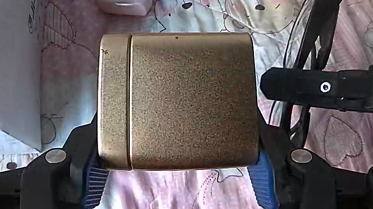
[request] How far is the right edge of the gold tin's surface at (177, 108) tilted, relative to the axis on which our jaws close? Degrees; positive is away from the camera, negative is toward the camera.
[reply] -1
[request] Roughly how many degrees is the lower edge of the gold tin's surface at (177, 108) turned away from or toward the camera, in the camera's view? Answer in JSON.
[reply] {"direction": "toward", "degrees": 3}
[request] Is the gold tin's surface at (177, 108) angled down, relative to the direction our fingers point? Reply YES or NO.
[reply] NO
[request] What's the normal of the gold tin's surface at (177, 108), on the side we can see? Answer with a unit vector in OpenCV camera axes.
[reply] [0.02, -0.07, -1.00]
